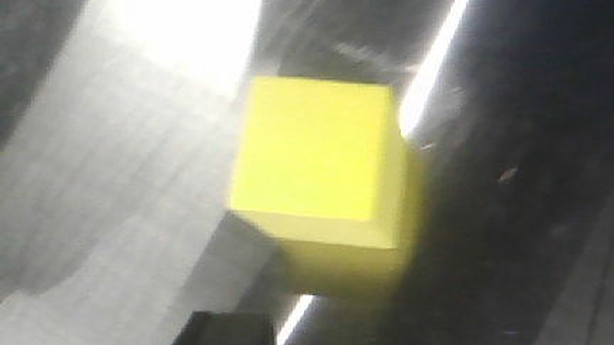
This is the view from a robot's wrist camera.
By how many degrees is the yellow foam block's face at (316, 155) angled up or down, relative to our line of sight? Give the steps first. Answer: Normal (right, down, forward): [-0.22, -0.34, -0.92]
Result: 21 deg up
